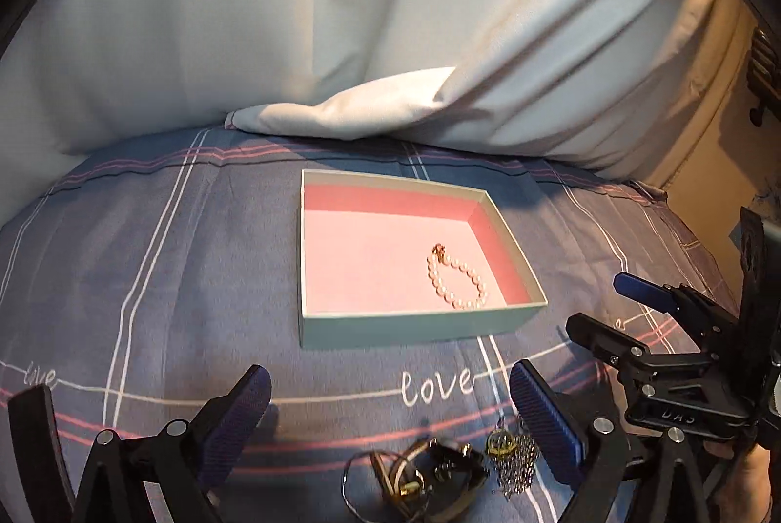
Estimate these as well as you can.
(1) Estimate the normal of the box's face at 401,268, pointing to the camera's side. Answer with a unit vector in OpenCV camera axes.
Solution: [0.26, -0.62, -0.74]
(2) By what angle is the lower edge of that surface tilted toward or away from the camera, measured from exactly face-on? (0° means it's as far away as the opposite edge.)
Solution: 39 degrees toward.
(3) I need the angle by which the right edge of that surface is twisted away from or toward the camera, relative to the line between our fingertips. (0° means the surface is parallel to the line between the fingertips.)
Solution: 14 degrees away.
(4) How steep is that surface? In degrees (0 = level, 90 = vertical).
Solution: 4 degrees.
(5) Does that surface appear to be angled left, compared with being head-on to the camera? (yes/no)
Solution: No.
